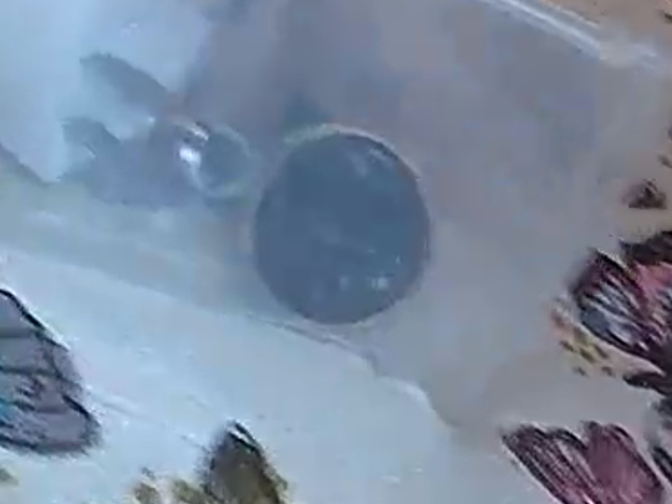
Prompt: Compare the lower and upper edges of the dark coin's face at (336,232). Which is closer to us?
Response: upper

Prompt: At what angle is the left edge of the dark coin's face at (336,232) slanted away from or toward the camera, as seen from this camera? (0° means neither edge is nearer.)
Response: 3 degrees toward

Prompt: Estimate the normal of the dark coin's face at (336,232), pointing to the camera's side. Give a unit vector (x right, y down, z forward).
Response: [0.04, 0.69, -0.72]

